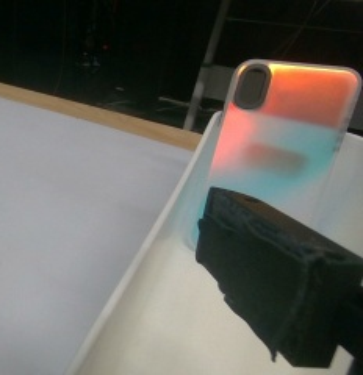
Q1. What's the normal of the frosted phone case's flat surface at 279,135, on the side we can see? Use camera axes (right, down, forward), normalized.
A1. x=0.00, y=0.13, z=-0.99

